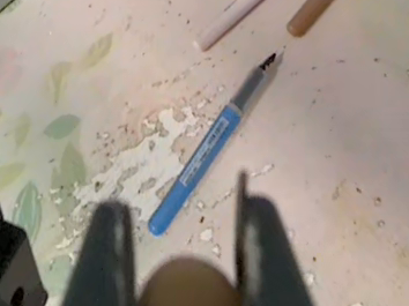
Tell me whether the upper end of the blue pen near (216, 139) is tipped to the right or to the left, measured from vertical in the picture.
Right.
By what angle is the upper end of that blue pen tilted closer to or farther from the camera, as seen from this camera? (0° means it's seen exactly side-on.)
Farther by 5 degrees.
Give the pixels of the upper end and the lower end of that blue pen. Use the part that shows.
(276, 51) and (151, 233)
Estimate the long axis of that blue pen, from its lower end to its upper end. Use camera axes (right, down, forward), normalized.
x=0.62, y=-0.78, z=0.07
